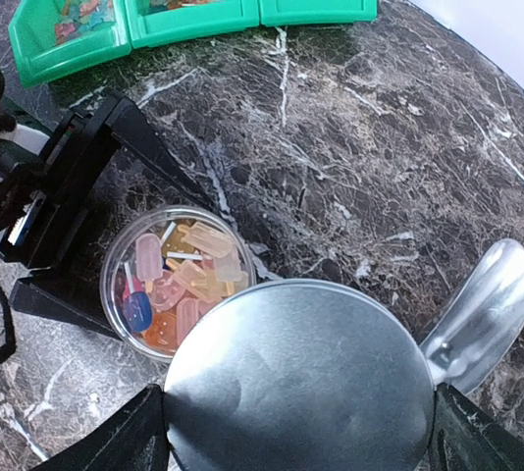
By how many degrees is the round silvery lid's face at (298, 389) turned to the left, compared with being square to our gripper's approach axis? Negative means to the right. -1
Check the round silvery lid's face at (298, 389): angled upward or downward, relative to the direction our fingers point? up
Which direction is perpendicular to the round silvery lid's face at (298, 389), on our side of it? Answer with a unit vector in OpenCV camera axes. [-0.09, -0.18, -0.98]
